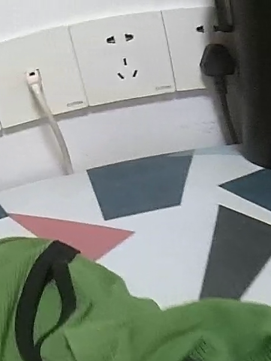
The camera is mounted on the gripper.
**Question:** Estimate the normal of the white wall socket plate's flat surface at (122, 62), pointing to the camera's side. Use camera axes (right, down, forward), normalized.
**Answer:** x=0.16, y=0.34, z=-0.92

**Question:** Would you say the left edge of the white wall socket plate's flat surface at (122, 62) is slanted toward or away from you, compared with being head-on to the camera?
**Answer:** toward me

